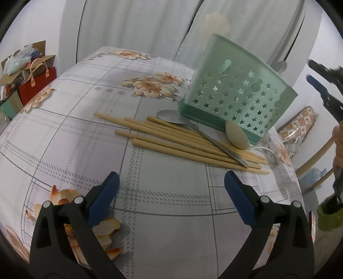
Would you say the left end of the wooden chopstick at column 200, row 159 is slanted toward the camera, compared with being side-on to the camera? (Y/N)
Y
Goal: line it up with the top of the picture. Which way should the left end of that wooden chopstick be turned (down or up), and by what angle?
Turn it 13° down.
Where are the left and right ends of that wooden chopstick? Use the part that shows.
column 132, row 141 and column 268, row 173
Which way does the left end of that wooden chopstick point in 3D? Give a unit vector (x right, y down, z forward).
x=-0.95, y=-0.27, z=-0.18
